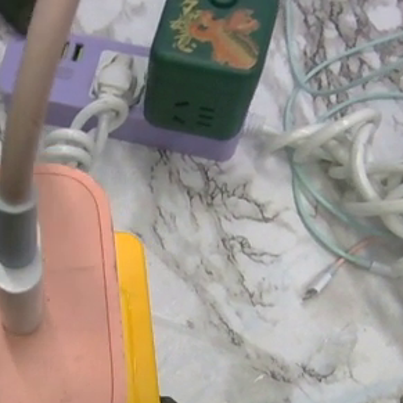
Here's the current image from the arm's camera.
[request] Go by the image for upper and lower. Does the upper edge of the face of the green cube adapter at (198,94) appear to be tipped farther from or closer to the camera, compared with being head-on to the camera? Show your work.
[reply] Normal (right, down, forward): [-0.18, 0.81, -0.56]
Result: closer to the camera
